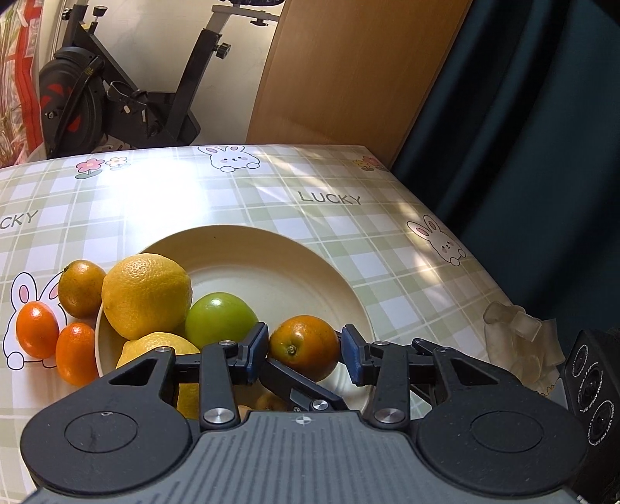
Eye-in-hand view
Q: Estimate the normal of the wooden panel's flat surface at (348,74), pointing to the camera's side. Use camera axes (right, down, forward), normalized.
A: (-0.04, 0.70, -0.72)
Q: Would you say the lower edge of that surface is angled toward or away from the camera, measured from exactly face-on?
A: Away from the camera.
